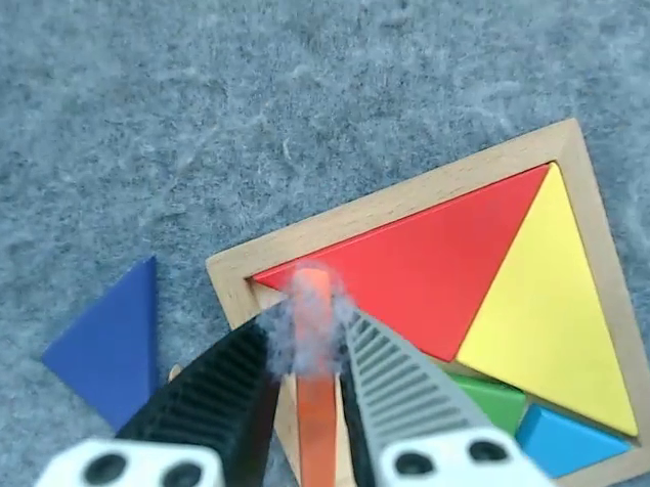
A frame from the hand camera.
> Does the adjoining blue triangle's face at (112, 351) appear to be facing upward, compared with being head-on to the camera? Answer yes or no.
no
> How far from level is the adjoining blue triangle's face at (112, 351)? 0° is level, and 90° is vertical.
3°
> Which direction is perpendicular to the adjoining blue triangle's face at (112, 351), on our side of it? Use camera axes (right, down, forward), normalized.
[0.06, 0.12, -0.99]
